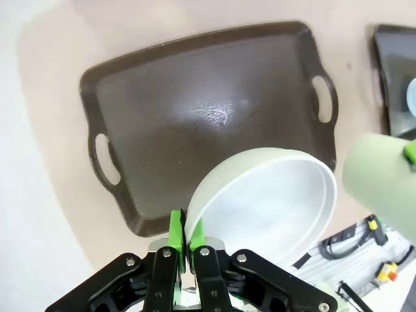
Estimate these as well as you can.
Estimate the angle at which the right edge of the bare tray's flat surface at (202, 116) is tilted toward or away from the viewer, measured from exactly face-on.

7 degrees away

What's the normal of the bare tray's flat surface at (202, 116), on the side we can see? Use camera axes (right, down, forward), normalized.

[0.14, 0.21, -0.97]

